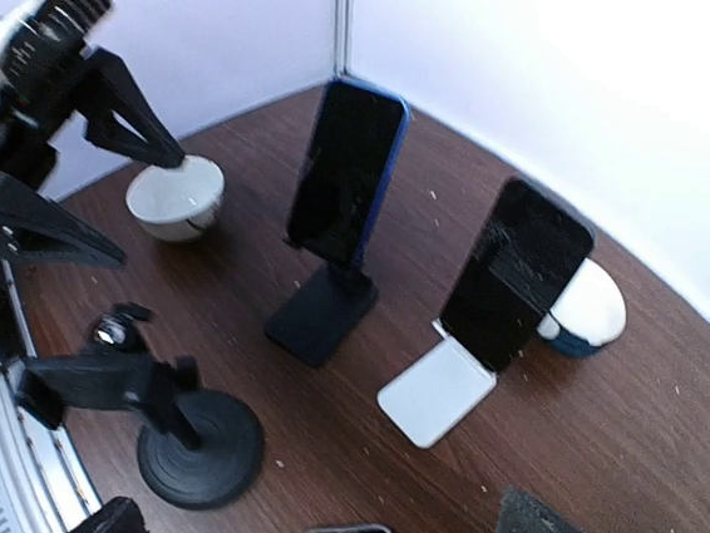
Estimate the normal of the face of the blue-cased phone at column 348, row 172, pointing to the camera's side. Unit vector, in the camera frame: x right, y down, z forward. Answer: x=-0.48, y=0.28, z=-0.83
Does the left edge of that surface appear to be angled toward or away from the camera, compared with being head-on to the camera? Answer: away
